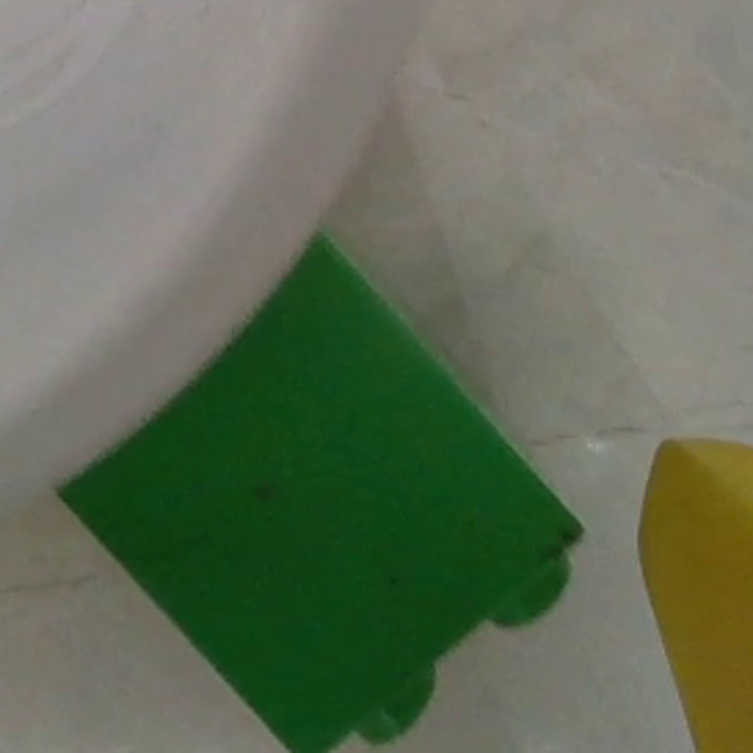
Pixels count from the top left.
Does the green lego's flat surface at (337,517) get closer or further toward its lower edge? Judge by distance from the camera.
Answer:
further
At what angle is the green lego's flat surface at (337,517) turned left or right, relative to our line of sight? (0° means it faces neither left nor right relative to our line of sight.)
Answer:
right by 2 degrees
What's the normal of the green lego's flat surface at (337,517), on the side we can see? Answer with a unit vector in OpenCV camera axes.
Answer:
(0.08, 0.22, -0.97)
